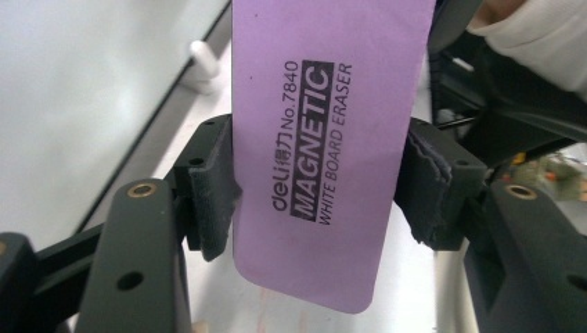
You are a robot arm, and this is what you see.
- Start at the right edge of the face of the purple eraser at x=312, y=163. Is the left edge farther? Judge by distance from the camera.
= Yes
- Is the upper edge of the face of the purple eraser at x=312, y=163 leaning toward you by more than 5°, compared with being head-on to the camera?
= Yes
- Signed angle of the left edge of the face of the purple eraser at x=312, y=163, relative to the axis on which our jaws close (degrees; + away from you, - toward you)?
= 15
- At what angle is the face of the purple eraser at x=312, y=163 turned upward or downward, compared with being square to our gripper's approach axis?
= 0°
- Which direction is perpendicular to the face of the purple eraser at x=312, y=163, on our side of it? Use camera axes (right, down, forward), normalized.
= [-0.26, 0.29, -0.92]
